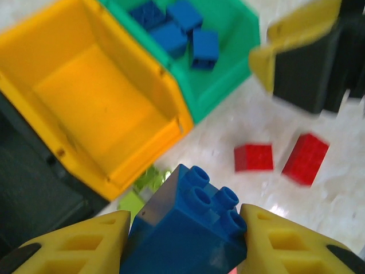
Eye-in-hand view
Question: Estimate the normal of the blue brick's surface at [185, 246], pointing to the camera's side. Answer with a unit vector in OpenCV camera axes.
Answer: [0.01, 0.34, -0.94]

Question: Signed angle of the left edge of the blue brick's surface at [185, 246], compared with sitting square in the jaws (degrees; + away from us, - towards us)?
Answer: 0

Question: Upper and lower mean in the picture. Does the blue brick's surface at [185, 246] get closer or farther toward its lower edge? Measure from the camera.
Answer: Farther.

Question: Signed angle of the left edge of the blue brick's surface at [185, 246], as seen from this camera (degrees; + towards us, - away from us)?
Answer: 1

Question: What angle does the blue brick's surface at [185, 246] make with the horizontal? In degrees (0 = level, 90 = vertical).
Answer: 33°.

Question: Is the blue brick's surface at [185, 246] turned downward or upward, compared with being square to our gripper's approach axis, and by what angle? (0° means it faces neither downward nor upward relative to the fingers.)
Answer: Upward by 6°.

